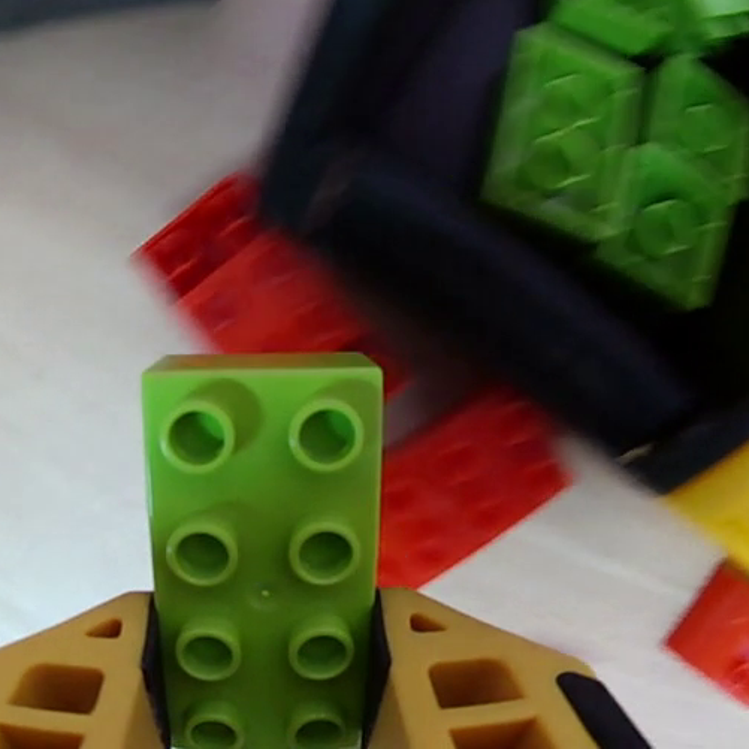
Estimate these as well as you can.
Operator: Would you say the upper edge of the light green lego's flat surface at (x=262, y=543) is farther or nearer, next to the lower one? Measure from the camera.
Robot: Nearer
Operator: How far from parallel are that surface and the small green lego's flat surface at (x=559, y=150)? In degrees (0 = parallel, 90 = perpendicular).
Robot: 5°
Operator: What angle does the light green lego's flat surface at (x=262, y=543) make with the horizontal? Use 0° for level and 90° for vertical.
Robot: 5°
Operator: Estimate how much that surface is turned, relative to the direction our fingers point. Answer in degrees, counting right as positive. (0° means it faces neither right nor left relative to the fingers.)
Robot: -3
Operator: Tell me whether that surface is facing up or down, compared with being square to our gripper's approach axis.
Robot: Up
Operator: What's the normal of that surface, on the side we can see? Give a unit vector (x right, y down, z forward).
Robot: x=0.14, y=0.10, z=-0.98
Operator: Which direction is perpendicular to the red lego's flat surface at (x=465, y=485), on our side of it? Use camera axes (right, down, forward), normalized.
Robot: x=0.05, y=0.04, z=-1.00
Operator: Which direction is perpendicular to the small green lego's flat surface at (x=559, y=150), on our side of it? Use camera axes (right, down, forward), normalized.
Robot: x=0.06, y=0.08, z=-1.00
